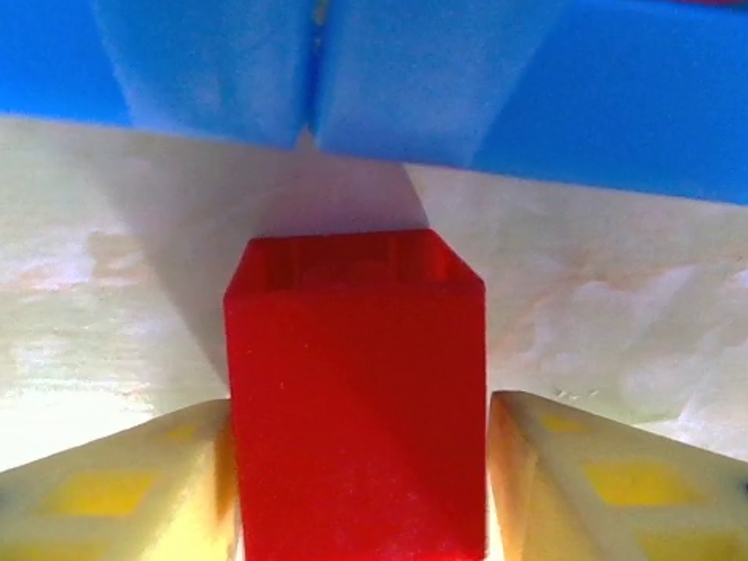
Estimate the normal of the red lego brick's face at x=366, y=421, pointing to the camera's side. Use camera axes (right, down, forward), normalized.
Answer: [0.08, 0.23, -0.97]
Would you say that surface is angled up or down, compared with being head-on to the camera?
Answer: Down
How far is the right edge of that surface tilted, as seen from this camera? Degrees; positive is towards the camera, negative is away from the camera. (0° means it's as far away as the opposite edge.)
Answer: -4
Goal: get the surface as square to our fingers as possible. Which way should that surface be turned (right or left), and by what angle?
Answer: Turn it 4° left
